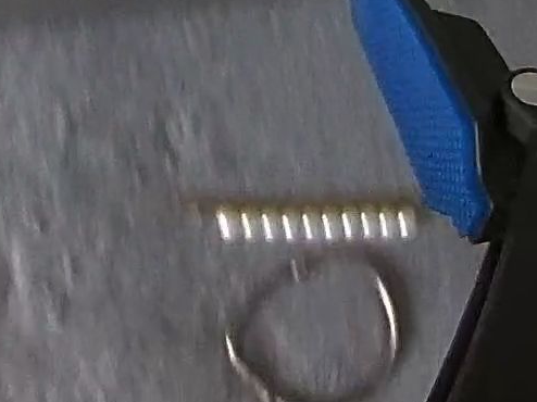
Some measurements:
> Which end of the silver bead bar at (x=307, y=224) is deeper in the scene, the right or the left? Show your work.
Ends: right (x=427, y=221); left (x=186, y=218)
Axis, left to right (right, down, forward): [0.96, 0.07, 0.26]
Result: The right end.
